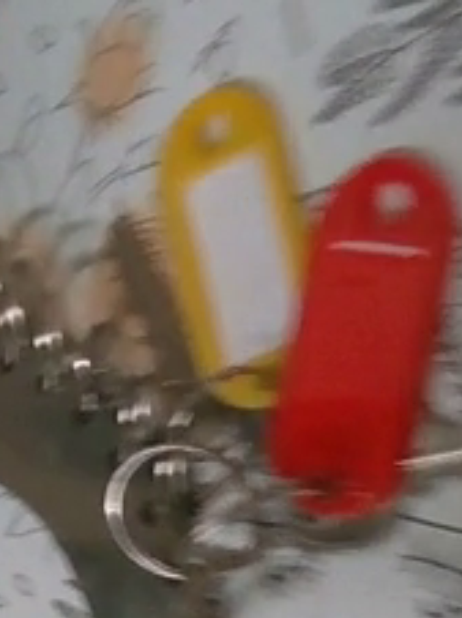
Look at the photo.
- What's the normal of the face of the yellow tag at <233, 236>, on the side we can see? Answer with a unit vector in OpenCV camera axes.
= x=-0.61, y=-0.13, z=-0.78
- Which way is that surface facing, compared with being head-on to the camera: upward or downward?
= Up
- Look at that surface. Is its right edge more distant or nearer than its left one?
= Nearer
